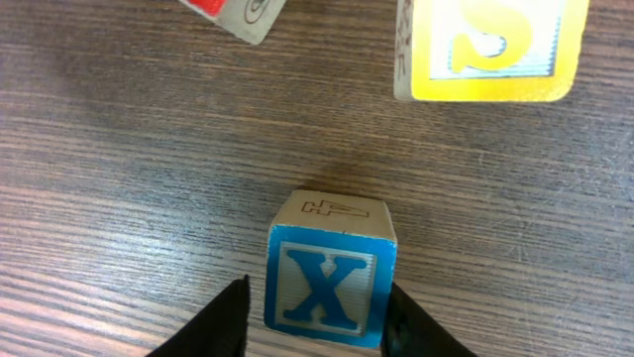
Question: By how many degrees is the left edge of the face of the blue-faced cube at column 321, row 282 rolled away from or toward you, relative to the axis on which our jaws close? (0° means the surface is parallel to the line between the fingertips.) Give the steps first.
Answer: Normal (right, down, forward): x=-0.12, y=0.18, z=-0.98
Line between the fingertips: x=1.00, y=0.01, z=0.00
Result: away by 7 degrees

